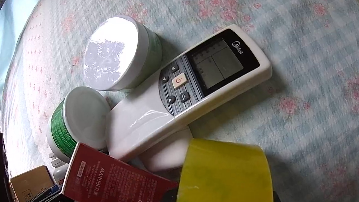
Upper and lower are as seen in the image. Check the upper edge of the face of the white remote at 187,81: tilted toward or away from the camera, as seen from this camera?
away
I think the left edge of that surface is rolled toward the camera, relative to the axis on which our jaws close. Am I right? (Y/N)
N
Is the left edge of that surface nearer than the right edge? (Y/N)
N
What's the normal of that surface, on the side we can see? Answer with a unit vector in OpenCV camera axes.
x=-0.44, y=-0.25, z=-0.86
